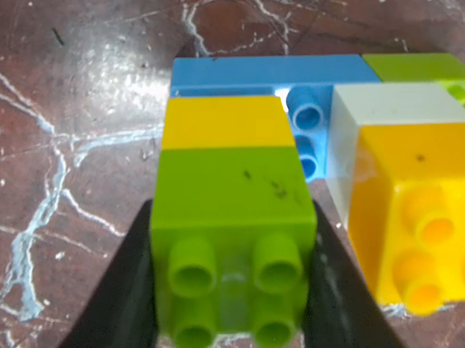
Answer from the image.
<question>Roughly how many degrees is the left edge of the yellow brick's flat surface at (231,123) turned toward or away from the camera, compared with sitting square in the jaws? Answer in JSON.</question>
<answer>{"direction": "away", "degrees": 2}</answer>
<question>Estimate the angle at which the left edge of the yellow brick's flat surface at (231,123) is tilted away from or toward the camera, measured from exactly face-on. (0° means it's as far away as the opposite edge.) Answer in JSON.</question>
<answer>{"direction": "away", "degrees": 2}</answer>
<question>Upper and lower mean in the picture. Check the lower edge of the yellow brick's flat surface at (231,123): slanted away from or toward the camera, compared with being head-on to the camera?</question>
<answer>toward</answer>
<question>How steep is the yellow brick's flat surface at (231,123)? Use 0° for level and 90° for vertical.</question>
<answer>85°</answer>
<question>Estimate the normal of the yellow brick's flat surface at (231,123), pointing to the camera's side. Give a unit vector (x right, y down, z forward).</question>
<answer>[-0.02, -0.71, -0.70]</answer>
